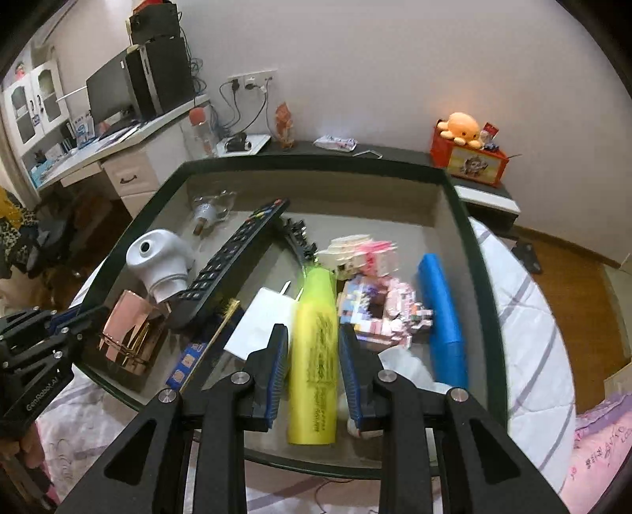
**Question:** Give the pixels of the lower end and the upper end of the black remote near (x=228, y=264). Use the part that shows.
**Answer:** (x=175, y=333) and (x=286, y=198)

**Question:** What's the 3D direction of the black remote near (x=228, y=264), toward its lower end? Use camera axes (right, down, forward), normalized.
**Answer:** [-0.38, 0.66, -0.65]

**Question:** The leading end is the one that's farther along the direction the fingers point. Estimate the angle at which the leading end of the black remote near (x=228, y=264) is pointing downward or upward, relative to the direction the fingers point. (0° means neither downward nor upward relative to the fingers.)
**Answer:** Upward by 34 degrees

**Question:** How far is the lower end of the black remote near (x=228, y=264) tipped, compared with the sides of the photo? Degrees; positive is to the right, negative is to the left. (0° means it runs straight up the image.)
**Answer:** -39

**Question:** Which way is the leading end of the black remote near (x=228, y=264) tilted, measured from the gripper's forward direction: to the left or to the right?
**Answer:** To the right

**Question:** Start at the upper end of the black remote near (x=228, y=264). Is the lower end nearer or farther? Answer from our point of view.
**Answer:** Nearer

